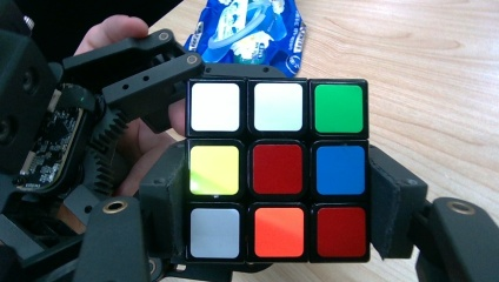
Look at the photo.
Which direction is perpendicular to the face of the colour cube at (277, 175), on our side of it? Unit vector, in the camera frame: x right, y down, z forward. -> (0.00, -0.06, -1.00)
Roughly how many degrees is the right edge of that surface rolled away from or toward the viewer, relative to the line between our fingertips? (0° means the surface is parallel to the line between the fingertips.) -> 0 degrees
